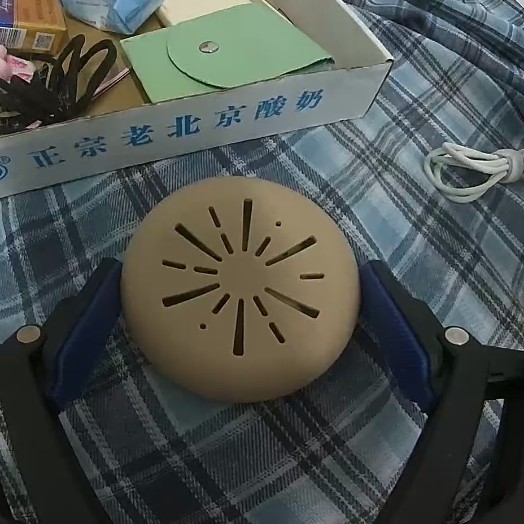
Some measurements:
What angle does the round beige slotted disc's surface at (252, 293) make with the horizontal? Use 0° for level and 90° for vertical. 1°
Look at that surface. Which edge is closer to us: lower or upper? the lower edge
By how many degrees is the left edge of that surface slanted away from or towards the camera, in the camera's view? towards the camera by 5°
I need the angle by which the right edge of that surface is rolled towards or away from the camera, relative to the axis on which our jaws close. away from the camera by 3°
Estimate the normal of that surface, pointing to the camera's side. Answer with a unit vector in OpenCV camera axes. (0.11, -0.37, -0.92)
